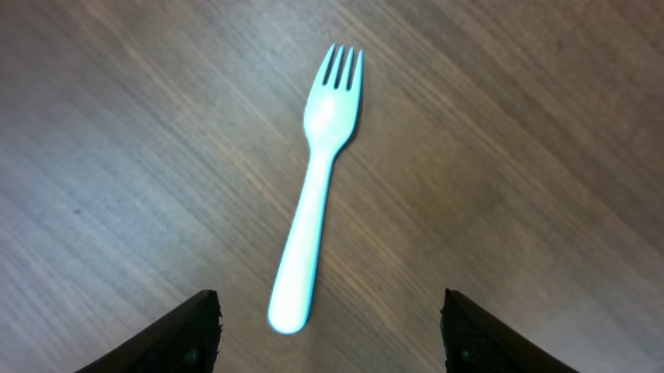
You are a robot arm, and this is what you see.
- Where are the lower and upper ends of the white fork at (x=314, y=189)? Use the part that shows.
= (x=284, y=333) and (x=345, y=46)
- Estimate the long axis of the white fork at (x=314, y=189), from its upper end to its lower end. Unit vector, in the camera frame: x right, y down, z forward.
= (-0.21, 0.97, 0.13)
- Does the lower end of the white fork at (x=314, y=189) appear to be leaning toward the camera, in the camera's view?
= no
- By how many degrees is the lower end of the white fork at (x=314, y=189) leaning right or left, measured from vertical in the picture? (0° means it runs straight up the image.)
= 12 degrees left
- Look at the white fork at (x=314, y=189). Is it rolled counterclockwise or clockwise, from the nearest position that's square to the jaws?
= clockwise
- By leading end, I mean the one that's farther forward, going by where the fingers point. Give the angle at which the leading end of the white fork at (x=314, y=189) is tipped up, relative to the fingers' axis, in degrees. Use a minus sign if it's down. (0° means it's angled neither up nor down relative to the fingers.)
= 72
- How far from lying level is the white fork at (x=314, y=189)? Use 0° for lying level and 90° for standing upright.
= 0 degrees
